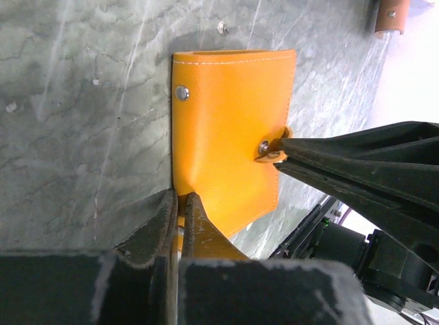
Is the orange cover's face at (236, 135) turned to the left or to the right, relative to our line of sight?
To the right
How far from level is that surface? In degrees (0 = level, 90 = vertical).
11 degrees
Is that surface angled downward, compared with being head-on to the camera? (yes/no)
Yes
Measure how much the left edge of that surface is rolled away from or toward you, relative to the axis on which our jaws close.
Toward me by 39 degrees
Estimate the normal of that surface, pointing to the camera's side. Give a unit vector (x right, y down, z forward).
[0.67, 0.36, -0.65]
